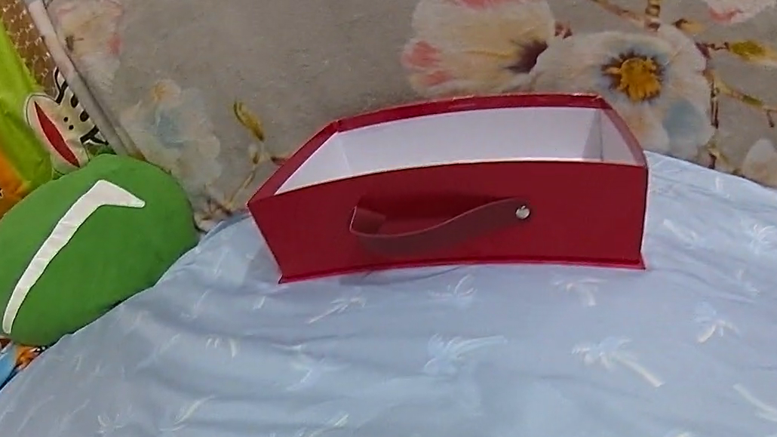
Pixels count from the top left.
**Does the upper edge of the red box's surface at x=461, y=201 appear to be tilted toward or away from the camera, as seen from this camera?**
Toward.

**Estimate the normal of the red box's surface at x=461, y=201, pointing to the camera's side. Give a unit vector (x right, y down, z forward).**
[-0.23, 0.46, -0.86]

